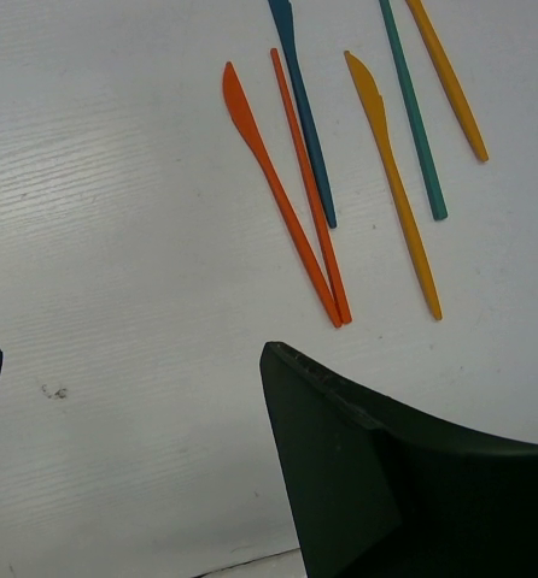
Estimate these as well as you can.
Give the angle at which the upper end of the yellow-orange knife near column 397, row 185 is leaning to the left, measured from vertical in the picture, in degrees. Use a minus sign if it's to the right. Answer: 17
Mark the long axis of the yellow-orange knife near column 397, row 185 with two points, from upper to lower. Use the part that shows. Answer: column 354, row 48 and column 437, row 320
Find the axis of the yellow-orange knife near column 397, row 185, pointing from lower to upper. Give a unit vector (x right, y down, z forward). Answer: [-0.28, -0.96, -0.04]
